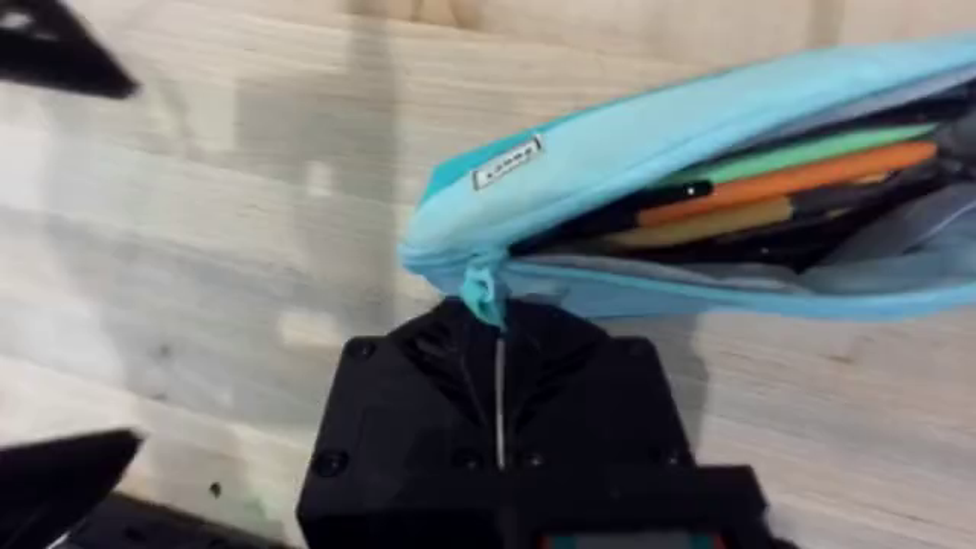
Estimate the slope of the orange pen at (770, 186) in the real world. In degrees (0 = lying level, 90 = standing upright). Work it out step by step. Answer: Ends: left (637, 219); right (936, 145)
Axis, right to left (right, down, forward): [-0.96, 0.23, 0.16]
Up: [-0.19, 0.06, -0.98]
Result: 2 deg
